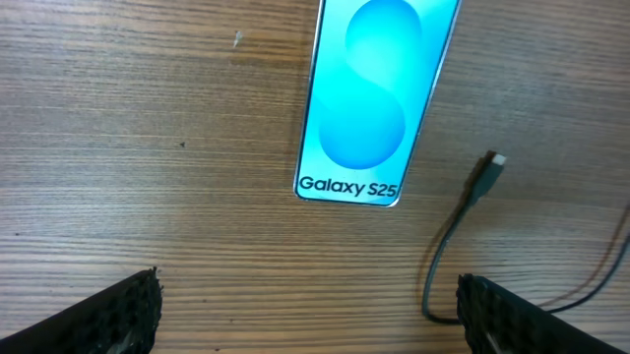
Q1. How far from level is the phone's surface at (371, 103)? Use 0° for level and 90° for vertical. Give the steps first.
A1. Normal (right, down, forward): (0.09, 0.46, -0.89)
Up: (0.11, 0.46, -0.88)
Result: 2 deg

